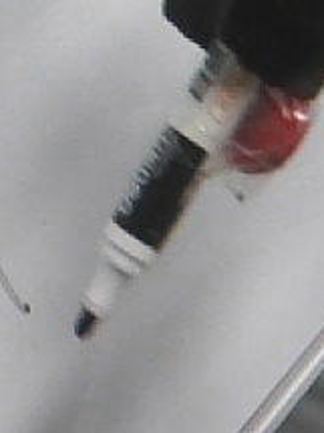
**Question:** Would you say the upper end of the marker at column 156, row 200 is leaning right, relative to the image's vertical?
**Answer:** Yes

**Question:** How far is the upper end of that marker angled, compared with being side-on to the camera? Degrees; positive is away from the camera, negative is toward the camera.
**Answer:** -5

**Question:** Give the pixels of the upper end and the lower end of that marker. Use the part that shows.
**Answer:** column 239, row 59 and column 75, row 334

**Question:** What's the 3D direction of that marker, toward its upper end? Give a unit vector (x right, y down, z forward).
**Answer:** [0.53, -0.84, -0.09]

